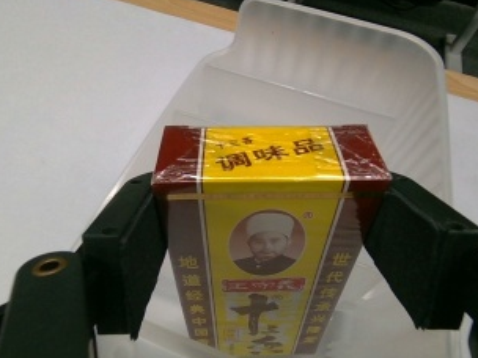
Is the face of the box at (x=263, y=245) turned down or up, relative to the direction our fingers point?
down
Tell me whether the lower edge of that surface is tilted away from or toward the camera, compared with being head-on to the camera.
away from the camera
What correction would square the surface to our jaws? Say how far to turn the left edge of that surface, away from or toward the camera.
0 degrees
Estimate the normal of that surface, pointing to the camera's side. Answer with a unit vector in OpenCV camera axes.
[0.01, 0.62, -0.78]
